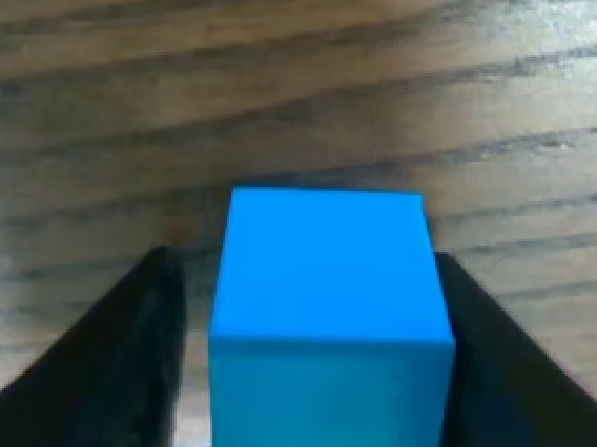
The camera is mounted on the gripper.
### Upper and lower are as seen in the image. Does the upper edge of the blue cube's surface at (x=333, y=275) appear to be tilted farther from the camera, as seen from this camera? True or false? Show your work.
Normal (right, down, forward): x=0.06, y=-0.77, z=-0.64
Result: True.

